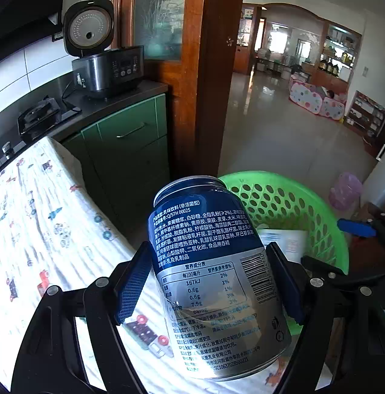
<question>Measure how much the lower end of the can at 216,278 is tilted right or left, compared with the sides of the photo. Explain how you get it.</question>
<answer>Ends: lower 241,377; upper 193,175
Result: 13° right</answer>
